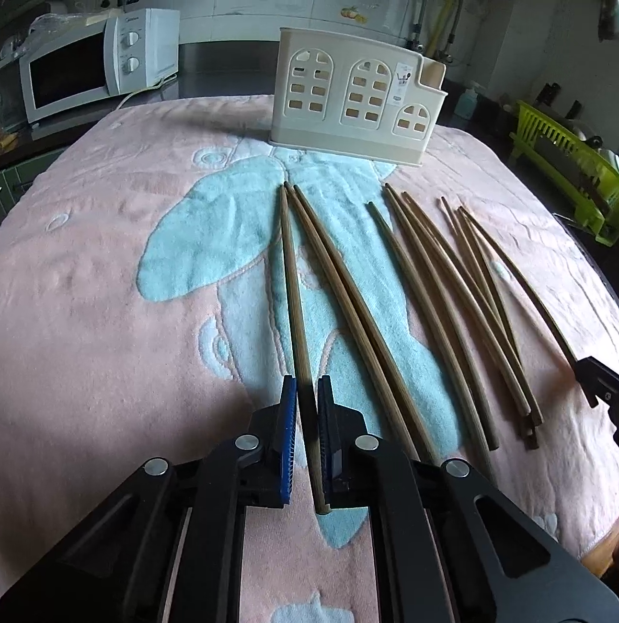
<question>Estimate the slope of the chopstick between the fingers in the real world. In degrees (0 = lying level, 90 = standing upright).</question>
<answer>1°</answer>
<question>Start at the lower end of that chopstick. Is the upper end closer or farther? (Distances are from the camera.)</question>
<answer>Farther</answer>
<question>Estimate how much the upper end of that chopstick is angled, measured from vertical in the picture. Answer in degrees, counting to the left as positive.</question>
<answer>7</answer>
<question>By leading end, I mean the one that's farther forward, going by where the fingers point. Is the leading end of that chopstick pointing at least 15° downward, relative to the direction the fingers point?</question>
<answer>No</answer>
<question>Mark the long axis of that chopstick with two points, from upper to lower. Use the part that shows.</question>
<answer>(281, 185) and (321, 514)</answer>
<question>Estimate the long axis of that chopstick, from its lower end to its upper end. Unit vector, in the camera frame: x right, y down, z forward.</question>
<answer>(-0.12, -0.81, 0.57)</answer>
